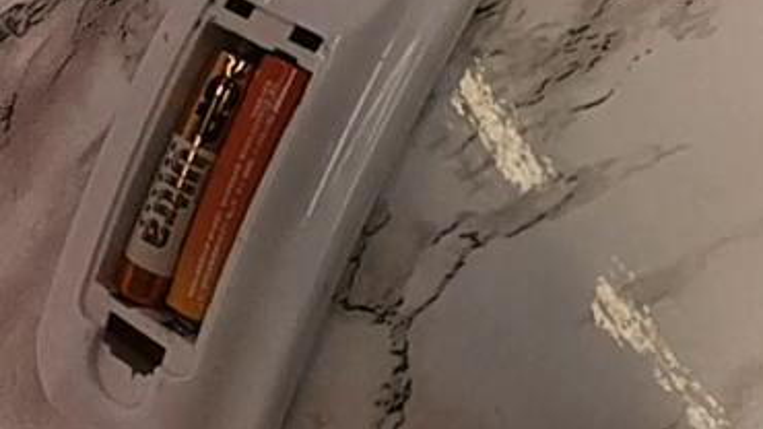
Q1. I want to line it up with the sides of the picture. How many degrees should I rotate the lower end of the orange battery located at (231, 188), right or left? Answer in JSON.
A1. {"turn": "right", "degrees": 23}

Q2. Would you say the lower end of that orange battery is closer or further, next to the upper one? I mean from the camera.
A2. Further

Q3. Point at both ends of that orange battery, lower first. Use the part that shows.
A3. (180, 316) and (290, 63)

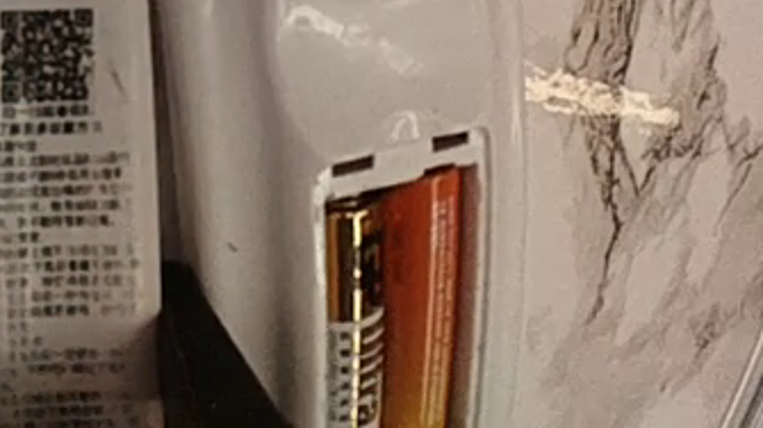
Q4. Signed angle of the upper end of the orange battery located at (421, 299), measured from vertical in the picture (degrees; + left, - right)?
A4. -2

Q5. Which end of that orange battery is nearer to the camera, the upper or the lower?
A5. Upper

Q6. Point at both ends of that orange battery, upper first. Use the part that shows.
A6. (423, 171) and (412, 427)

